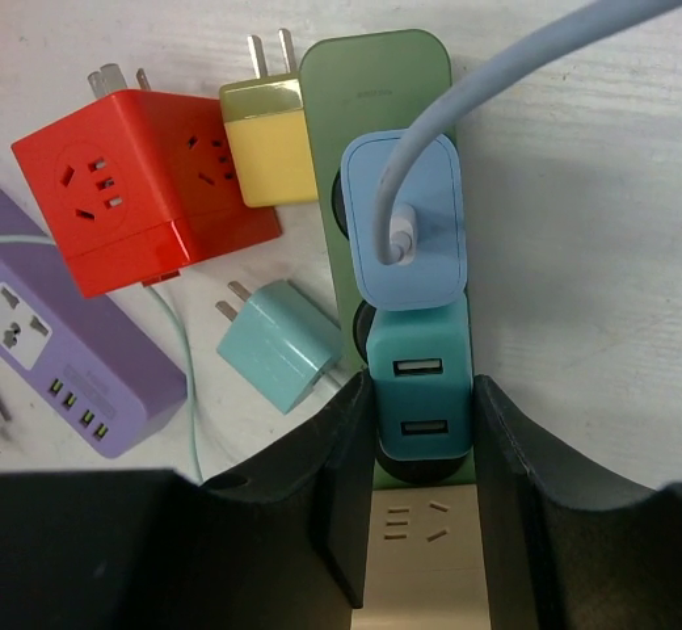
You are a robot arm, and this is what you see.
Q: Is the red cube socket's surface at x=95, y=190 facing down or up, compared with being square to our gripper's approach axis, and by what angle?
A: up by 31°
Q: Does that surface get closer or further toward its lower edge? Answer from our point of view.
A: further
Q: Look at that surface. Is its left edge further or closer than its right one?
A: further
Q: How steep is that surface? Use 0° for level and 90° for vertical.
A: 0°
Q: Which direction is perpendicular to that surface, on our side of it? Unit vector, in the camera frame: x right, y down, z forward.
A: (-0.42, 0.30, -0.86)
